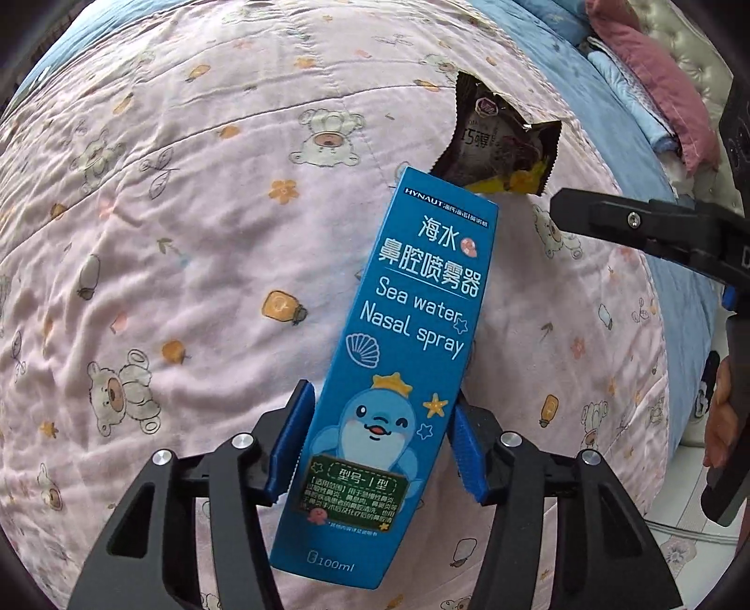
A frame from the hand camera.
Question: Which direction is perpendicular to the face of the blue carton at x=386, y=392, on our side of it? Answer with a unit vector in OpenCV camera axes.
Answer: (0.13, -0.24, -0.96)

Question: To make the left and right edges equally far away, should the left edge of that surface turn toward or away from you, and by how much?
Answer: turn it 9 degrees away from me

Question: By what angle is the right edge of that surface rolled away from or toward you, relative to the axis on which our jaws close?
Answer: 7 degrees away

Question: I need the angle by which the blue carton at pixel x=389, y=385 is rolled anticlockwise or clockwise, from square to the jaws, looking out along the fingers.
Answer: 20 degrees clockwise

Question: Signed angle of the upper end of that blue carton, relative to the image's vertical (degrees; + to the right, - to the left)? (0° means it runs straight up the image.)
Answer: 18

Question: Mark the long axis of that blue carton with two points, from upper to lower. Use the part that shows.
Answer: x=449, y=178 and x=318, y=584

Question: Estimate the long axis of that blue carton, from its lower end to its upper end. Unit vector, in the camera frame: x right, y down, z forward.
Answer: (0.31, -0.91, 0.27)

